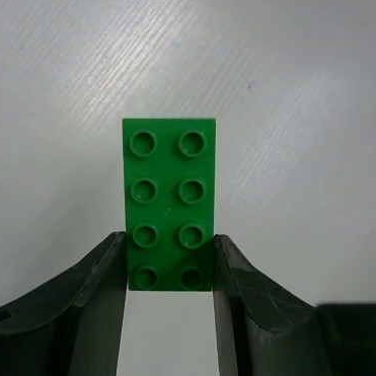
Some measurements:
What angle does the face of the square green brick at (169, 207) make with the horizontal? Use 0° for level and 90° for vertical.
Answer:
16°.
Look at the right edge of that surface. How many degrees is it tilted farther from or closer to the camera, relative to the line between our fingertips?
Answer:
Farther by 1°.
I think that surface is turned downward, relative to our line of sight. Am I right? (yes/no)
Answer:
Yes.
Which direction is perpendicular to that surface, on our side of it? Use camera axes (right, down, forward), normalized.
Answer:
(0.02, 0.14, -0.99)
